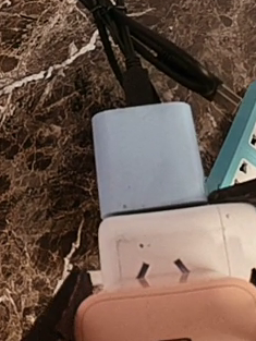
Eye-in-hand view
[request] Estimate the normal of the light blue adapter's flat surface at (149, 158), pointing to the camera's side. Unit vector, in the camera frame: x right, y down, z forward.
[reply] x=-0.05, y=-0.24, z=-0.97
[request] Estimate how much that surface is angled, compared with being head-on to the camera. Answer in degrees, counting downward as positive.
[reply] -16
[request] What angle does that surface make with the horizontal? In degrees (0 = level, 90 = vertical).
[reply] 24 degrees.
